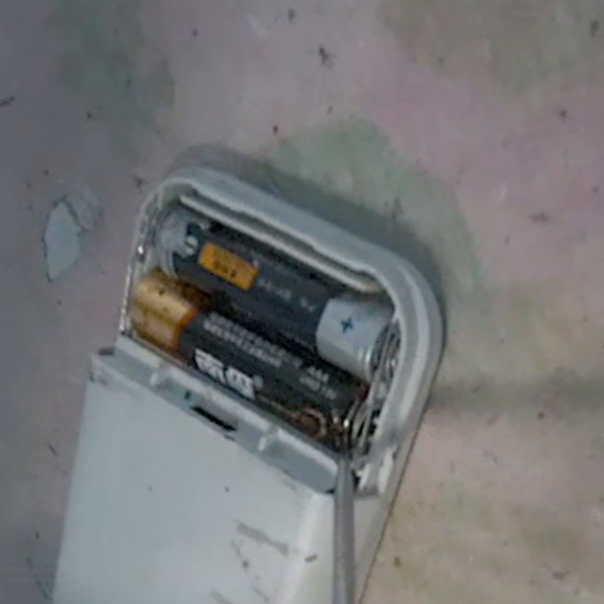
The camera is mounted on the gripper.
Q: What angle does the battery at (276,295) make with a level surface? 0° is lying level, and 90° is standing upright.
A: 3 degrees
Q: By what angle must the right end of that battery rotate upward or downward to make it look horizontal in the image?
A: Turn it 27 degrees up
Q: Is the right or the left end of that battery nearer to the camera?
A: Right
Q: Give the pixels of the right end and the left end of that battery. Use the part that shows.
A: (389,353) and (158,234)
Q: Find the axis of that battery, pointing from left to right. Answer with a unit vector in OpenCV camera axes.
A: (0.78, 0.36, -0.50)
